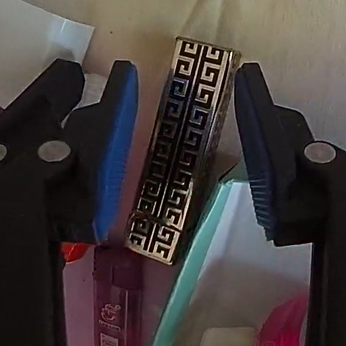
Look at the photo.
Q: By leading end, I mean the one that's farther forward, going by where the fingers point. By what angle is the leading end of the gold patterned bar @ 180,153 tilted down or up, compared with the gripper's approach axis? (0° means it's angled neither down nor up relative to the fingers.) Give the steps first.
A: Ends: upper 208,44; lower 150,260
Axis, lower to upper (right, down, forward): x=0.24, y=-0.92, z=-0.30
Fingers: x=0.02, y=-0.69, z=0.73
Result: 64 degrees up
